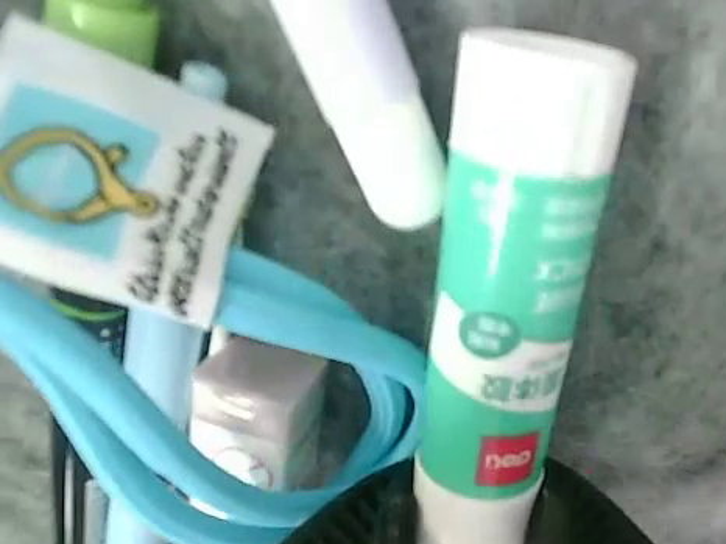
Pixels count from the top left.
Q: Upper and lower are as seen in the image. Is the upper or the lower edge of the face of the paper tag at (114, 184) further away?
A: the upper edge
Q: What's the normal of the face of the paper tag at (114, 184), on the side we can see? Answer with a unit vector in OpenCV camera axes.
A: x=0.30, y=-0.24, z=-0.92
